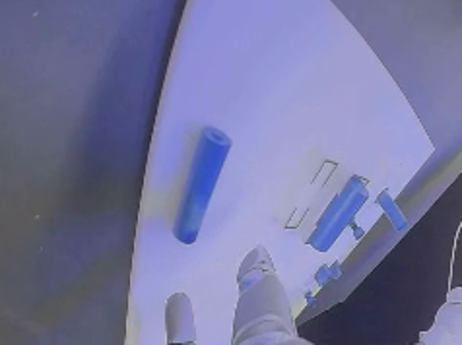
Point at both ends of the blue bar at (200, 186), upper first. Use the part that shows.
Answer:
(218, 131) and (183, 242)
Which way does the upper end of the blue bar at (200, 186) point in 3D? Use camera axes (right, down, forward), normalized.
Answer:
[0.39, -0.83, -0.41]
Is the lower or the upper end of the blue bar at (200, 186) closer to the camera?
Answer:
upper
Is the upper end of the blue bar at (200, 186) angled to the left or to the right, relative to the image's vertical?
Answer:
right
